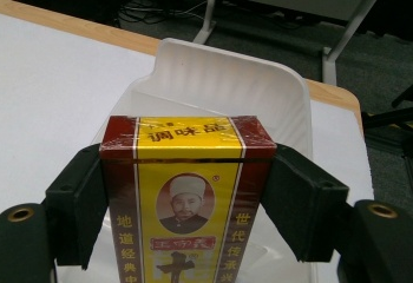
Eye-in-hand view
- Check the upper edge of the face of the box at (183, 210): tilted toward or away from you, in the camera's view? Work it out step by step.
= Normal (right, down, forward): x=0.15, y=0.49, z=-0.86
Result: toward
